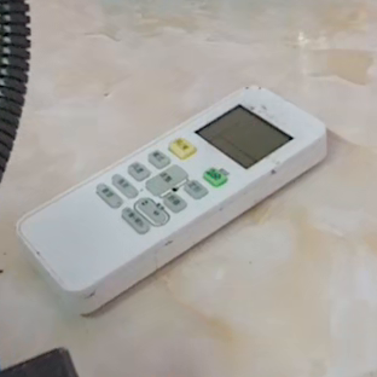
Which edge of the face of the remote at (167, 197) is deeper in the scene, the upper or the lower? the upper edge
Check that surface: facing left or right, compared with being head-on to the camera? left
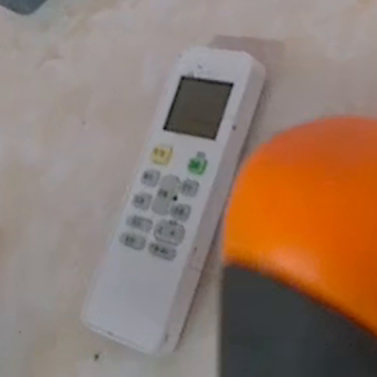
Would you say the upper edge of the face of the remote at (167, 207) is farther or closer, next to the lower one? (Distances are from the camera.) farther
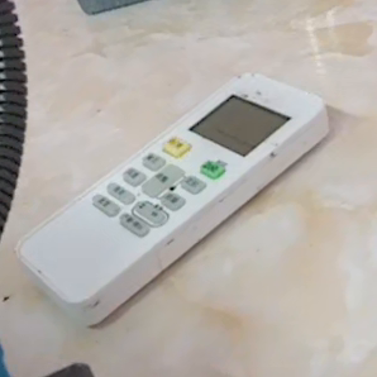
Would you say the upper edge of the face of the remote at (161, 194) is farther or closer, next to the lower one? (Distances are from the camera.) farther
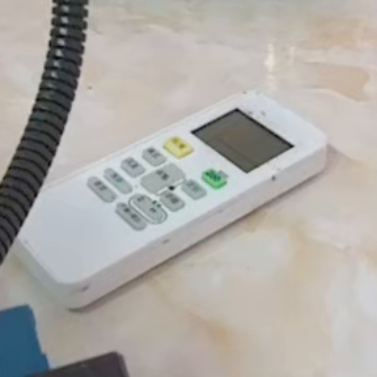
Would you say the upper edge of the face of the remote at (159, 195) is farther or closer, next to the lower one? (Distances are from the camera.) farther
